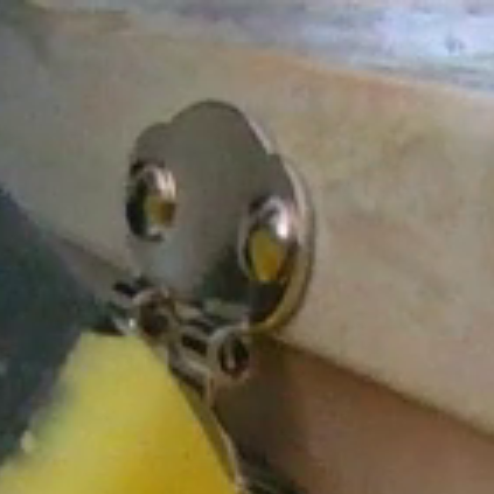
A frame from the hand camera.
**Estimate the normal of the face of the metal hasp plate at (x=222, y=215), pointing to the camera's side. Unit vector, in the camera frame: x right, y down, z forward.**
(-0.83, -0.06, -0.56)

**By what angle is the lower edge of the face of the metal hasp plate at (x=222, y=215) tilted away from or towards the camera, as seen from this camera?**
towards the camera by 7°

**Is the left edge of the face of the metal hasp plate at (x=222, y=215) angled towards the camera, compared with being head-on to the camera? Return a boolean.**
false

